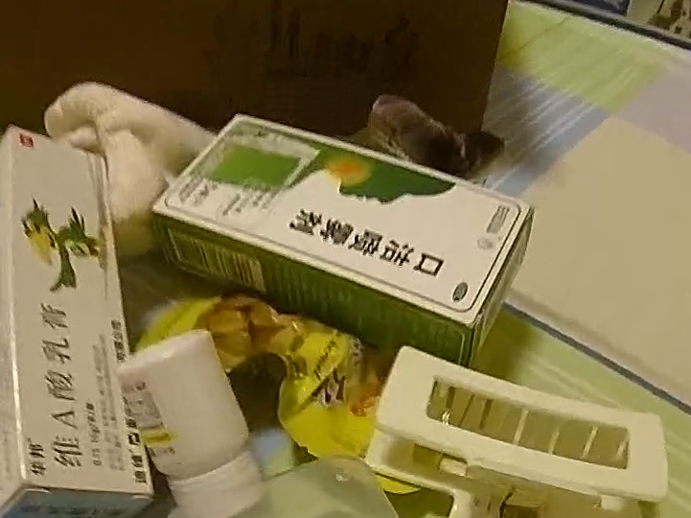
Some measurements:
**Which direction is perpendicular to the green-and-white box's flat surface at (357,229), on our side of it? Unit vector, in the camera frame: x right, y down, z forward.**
[-0.04, -0.65, -0.76]

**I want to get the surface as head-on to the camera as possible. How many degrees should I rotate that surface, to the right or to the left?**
Turn it right by 2 degrees

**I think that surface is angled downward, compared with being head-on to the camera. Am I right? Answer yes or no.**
No

